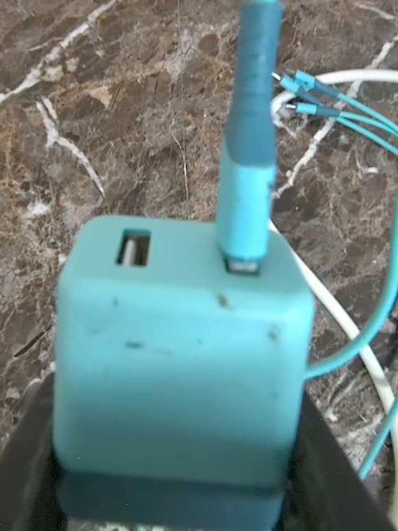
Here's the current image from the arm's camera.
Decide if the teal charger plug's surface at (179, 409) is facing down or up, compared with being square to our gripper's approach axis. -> up
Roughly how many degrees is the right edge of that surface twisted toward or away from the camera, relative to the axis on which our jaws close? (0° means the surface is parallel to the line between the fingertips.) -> toward the camera by 3 degrees
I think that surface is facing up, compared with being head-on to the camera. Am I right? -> nope
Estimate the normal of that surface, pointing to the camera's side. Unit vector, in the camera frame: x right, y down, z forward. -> (0.03, 0.46, -0.89)
